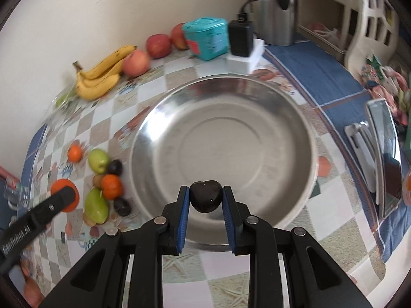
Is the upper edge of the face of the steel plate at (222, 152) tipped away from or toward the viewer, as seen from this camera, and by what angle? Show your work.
Normal (right, down, forward): (-0.20, -0.43, -0.88)
Result: Away from the viewer by 26°.
